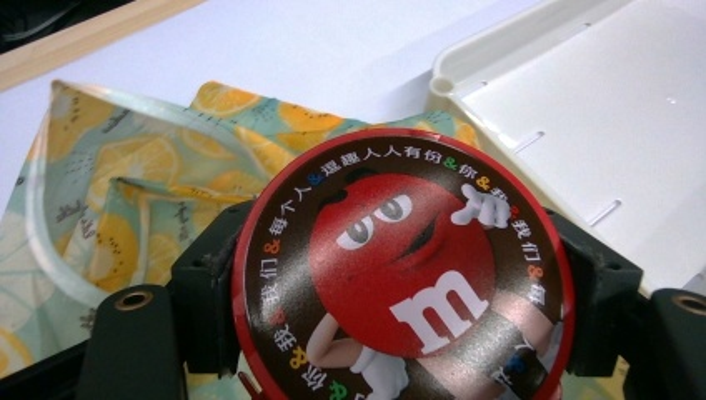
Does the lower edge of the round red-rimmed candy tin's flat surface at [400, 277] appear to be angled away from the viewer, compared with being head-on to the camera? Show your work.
Normal (right, down, forward): (0.04, -0.36, -0.93)
Result: No.
